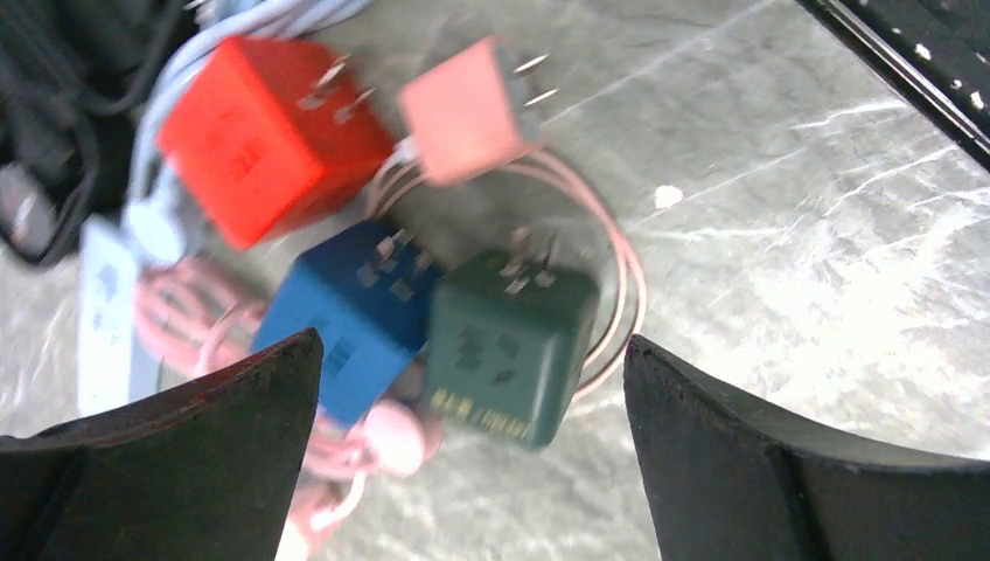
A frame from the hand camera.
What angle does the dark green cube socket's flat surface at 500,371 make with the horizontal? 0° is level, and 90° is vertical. 2°
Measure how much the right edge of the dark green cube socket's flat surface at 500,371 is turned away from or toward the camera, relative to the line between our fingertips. Toward by 19°
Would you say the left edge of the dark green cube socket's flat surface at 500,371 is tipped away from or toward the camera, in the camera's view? Away
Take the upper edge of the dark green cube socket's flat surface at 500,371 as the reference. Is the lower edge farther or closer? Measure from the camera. Farther
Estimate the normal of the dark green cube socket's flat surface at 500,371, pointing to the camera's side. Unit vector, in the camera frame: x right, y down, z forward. x=-0.33, y=0.31, z=-0.89
